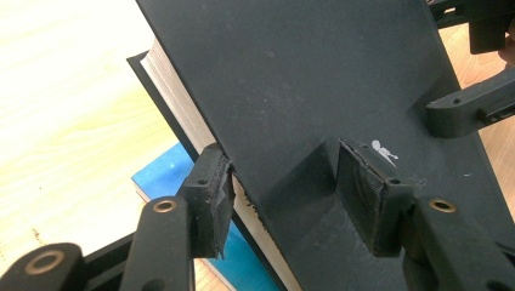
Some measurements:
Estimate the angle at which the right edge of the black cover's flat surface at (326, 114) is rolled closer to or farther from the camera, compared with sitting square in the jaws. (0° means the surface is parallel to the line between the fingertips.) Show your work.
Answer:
Normal (right, down, forward): x=0.36, y=-0.09, z=-0.93
Line between the fingertips: x=1.00, y=0.00, z=0.00
Result: Farther from the camera by 21 degrees.
